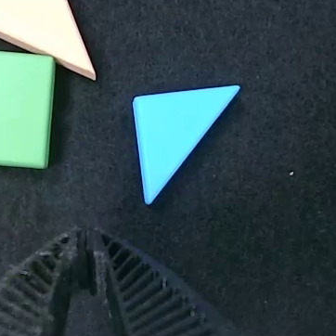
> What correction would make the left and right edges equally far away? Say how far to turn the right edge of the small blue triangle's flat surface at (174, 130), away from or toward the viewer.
turn it toward the viewer by 12°
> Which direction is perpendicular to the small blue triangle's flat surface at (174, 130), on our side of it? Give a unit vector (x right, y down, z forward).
x=0.20, y=-0.02, z=-0.98
